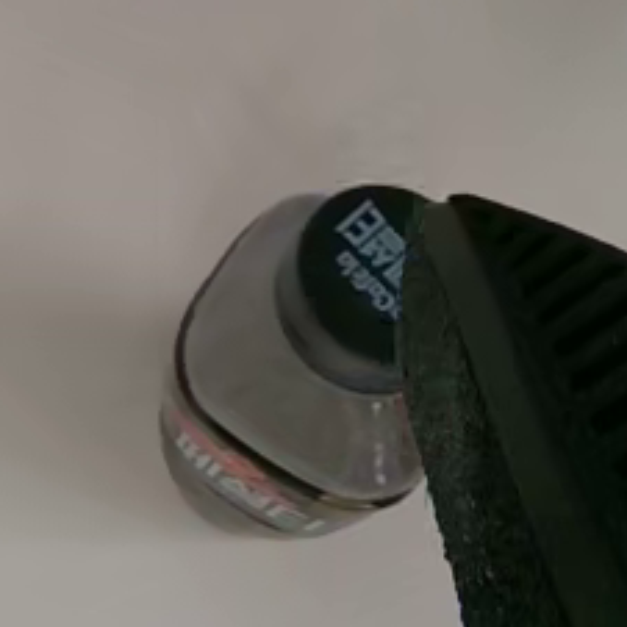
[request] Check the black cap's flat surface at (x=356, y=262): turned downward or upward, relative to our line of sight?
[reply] upward
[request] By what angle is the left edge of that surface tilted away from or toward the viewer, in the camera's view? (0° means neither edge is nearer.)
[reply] toward the viewer by 16°
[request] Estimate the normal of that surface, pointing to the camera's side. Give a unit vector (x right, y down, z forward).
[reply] [0.23, -0.27, -0.94]
